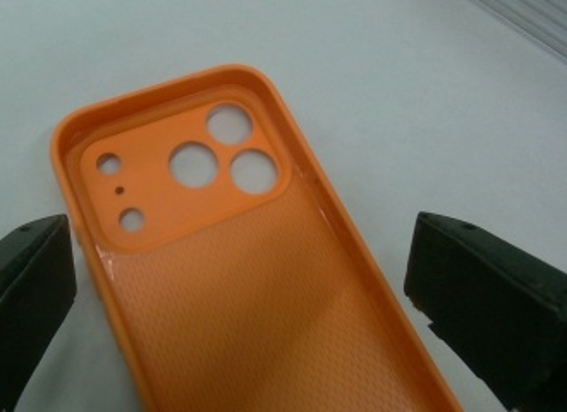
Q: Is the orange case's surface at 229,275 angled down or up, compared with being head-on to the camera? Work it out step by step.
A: Normal (right, down, forward): [0.29, -0.32, -0.90]
Result: Up
